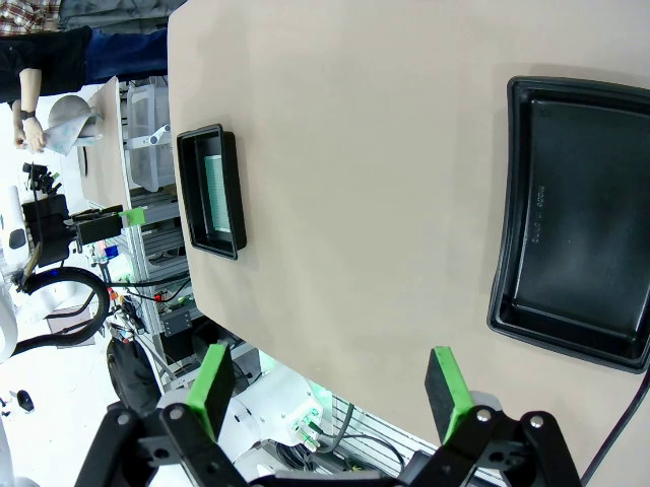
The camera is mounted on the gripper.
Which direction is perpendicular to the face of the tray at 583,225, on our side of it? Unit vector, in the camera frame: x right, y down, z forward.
x=-0.66, y=0.25, z=-0.71

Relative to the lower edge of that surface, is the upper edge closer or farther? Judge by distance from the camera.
closer

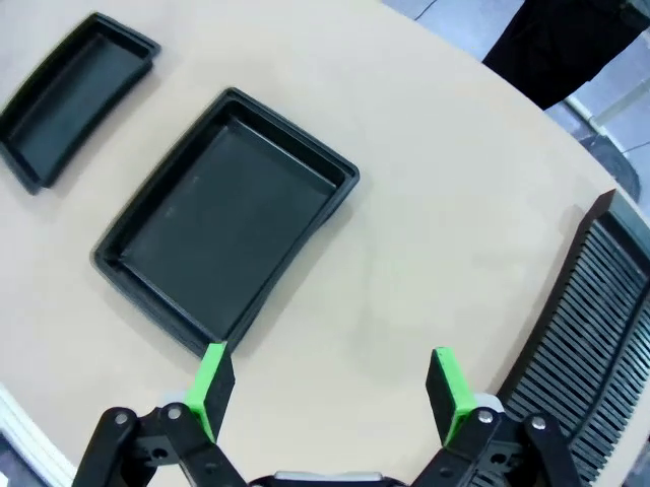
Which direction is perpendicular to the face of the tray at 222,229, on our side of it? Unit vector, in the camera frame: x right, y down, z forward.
x=0.08, y=-0.18, z=-0.98

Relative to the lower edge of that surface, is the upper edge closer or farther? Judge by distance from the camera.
farther

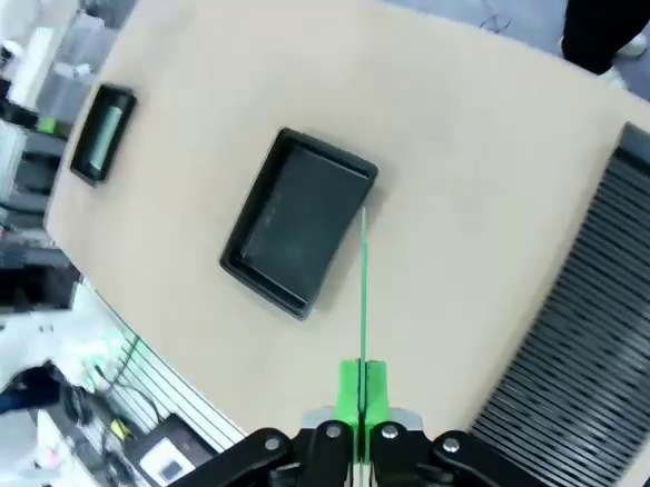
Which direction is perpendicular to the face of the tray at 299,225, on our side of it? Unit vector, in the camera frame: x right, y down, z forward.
x=-0.41, y=-0.09, z=-0.91

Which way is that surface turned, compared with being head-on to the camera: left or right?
left

